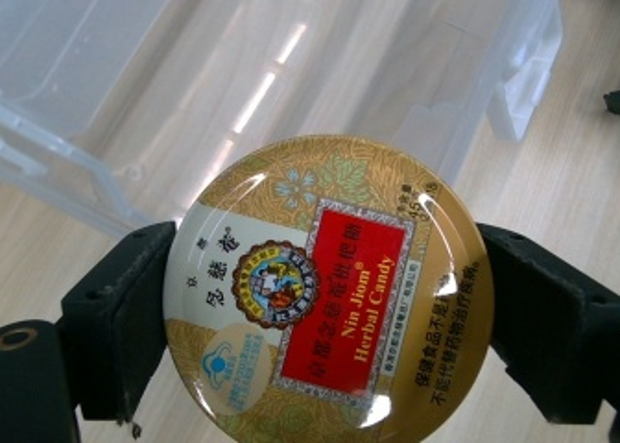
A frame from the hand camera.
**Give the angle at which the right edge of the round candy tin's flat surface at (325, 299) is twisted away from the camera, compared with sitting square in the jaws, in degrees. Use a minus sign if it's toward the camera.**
-1

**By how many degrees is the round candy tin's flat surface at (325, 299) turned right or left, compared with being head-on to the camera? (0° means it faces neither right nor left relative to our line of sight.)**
right by 4°

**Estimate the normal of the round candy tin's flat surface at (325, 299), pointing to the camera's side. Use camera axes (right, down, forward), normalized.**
(0.04, -0.03, -1.00)

